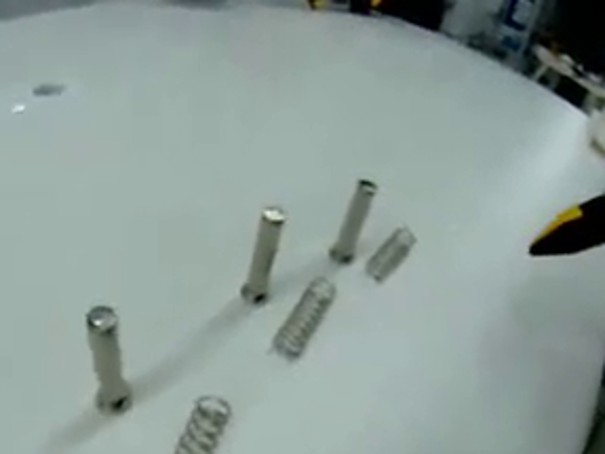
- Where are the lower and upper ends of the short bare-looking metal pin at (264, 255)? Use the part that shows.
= (252, 303) and (275, 207)
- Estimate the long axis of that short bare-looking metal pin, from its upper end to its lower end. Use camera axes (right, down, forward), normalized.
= (-0.23, 0.79, 0.57)
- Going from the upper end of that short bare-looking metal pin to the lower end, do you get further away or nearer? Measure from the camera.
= further away
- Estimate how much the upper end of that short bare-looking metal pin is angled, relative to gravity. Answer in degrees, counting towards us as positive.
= 0
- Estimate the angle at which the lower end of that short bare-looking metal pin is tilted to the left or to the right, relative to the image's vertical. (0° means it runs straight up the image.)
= left by 13 degrees
